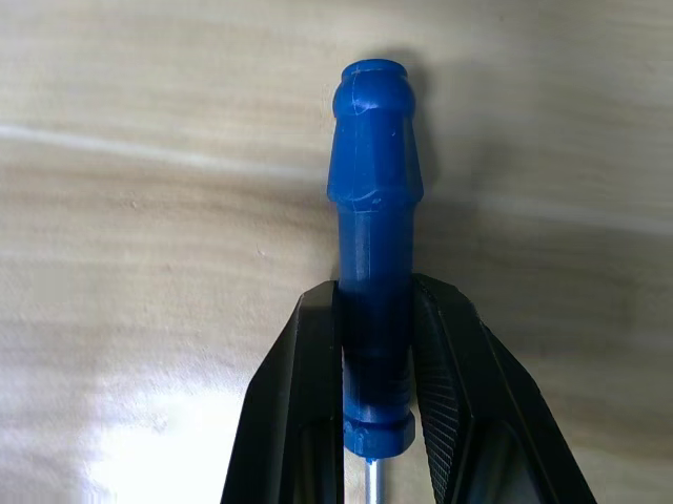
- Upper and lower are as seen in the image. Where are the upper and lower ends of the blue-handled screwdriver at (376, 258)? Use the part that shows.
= (374, 59) and (378, 458)
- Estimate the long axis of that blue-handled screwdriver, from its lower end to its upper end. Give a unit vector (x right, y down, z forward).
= [-0.02, -1.00, -0.07]
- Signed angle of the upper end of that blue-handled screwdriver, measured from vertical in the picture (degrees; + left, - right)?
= 1
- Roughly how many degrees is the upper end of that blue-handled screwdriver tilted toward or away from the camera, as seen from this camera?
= toward the camera by 6°
